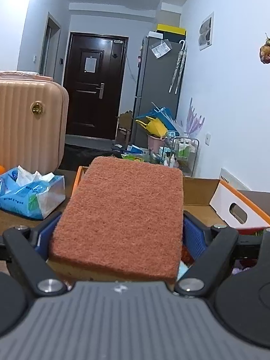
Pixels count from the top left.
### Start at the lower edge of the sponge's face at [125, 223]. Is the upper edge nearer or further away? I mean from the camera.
further away

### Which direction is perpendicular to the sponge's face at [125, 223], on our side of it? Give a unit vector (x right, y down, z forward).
[0.08, -0.76, -0.64]

